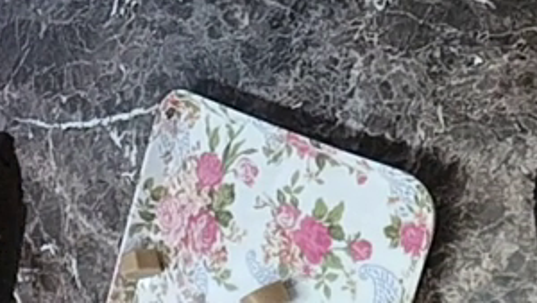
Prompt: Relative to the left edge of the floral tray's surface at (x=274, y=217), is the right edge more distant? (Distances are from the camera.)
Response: No.

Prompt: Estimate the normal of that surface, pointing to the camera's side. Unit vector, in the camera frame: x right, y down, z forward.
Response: (-0.68, -0.07, -0.73)

